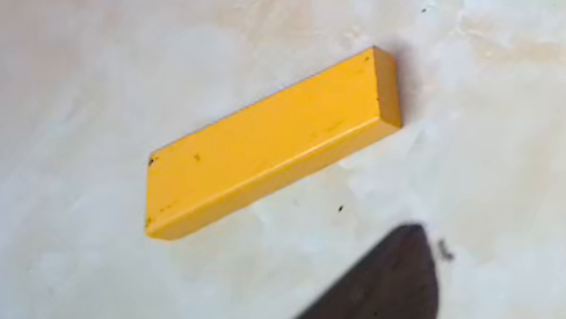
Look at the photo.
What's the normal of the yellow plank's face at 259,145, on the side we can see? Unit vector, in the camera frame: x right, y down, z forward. (-0.60, -0.24, -0.76)
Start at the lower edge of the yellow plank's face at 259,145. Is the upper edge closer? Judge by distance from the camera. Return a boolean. False
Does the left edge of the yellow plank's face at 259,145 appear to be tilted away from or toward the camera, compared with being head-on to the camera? Away
